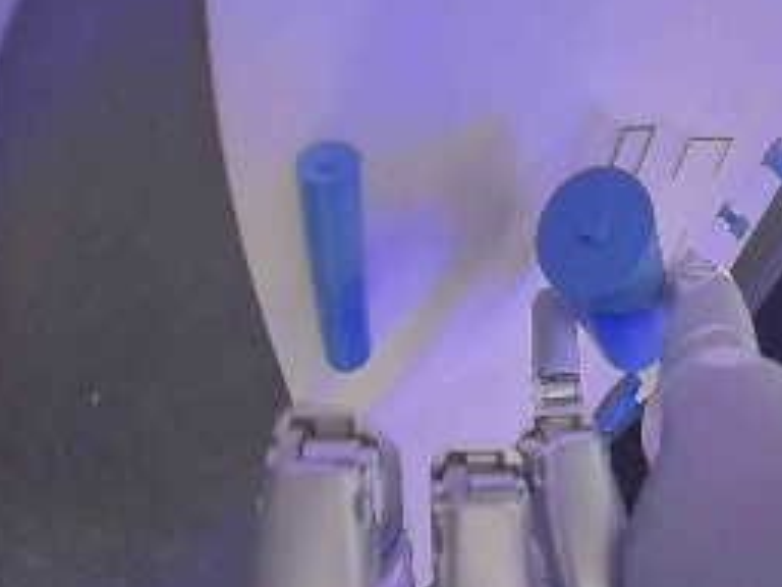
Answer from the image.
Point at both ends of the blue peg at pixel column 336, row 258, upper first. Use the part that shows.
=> column 328, row 141 and column 351, row 371
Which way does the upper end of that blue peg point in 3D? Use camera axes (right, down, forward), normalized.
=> [-0.04, -0.74, -0.67]
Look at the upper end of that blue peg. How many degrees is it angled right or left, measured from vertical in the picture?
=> left by 6°
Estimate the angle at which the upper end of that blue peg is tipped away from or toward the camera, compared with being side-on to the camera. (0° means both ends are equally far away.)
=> toward the camera by 40°
